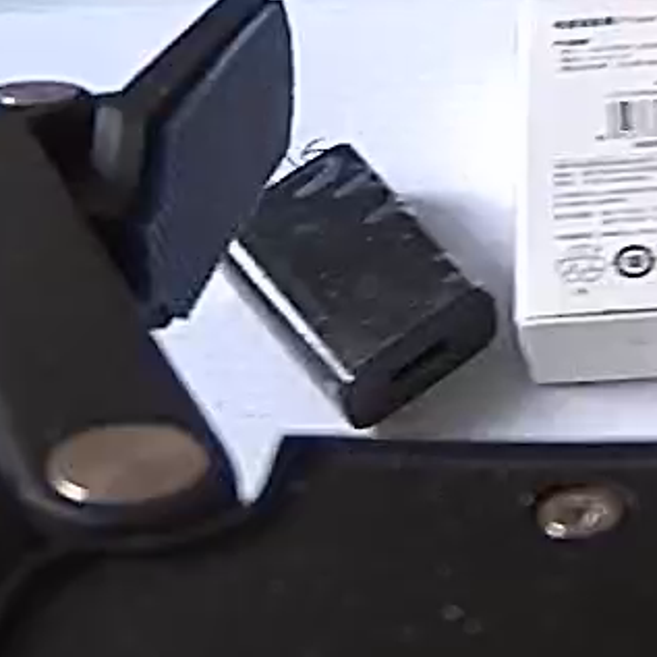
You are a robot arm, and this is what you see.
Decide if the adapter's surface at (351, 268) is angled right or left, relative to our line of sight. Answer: left
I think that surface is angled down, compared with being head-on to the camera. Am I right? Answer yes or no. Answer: no
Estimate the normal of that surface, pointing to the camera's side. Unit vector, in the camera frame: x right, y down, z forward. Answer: x=-0.17, y=-0.47, z=-0.87
